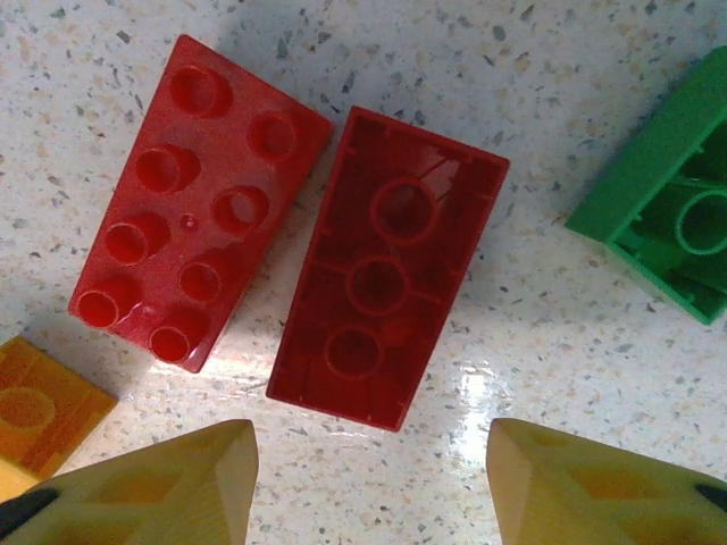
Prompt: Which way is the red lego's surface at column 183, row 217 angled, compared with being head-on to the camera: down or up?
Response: Down

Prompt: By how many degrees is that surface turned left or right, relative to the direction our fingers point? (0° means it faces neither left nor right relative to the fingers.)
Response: Right by 2°

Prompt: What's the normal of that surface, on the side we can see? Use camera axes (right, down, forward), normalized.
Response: [0.02, 0.29, -0.96]

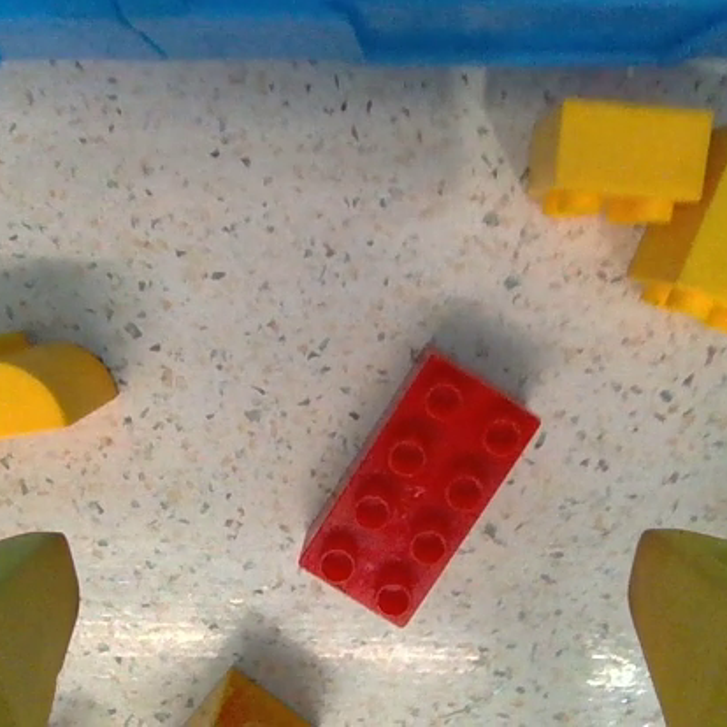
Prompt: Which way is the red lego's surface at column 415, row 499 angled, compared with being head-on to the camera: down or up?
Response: Down

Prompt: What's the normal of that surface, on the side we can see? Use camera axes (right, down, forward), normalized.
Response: [-0.01, 0.15, -0.99]

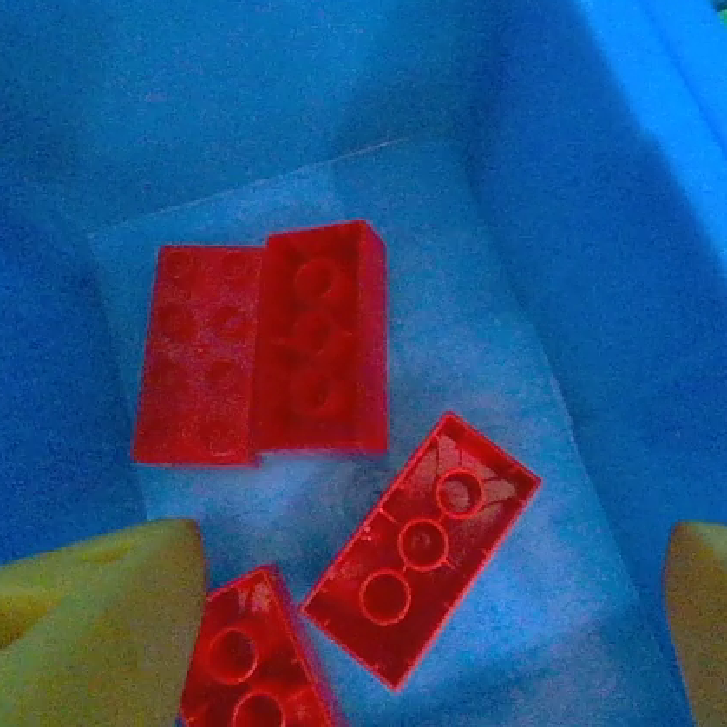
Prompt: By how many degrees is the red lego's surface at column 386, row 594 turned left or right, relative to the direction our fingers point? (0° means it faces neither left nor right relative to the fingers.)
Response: Right by 3°

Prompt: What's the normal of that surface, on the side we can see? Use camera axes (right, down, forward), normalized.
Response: [-0.06, -0.19, -0.98]

